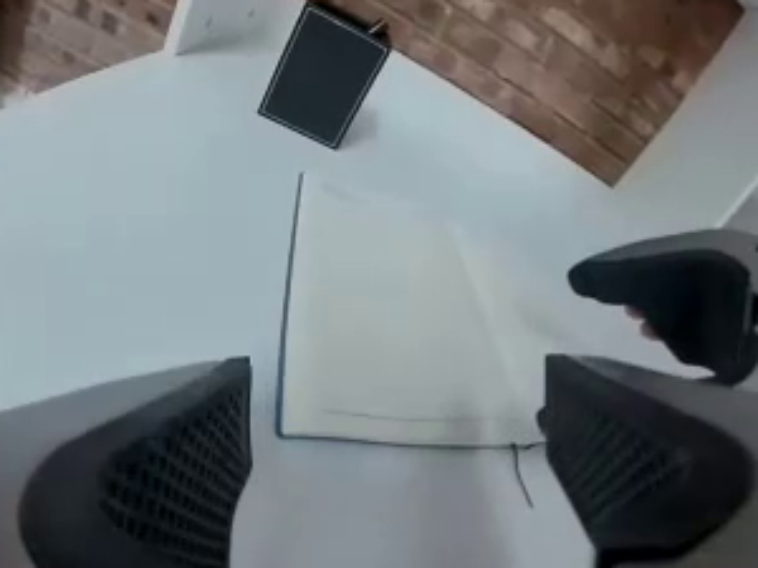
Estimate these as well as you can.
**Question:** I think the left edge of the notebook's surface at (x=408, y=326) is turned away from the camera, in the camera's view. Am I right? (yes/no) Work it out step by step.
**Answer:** Normal (right, down, forward): x=0.47, y=-0.62, z=-0.63
Result: No.

